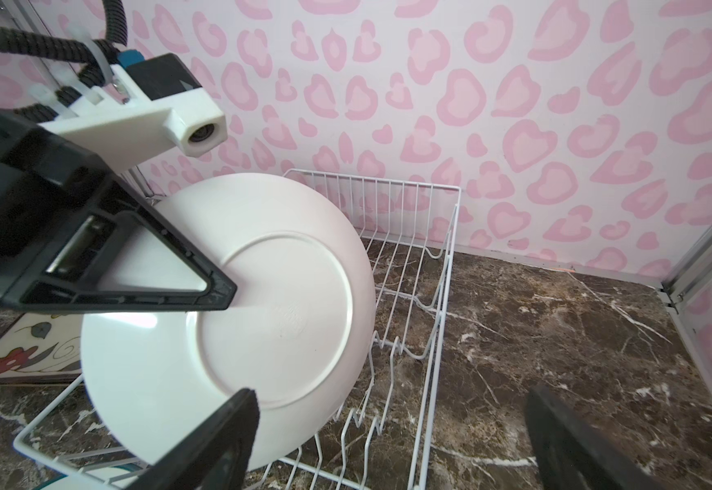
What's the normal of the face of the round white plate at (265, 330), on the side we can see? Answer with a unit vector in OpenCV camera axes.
[0.60, -0.15, -0.79]
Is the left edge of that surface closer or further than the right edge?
Closer
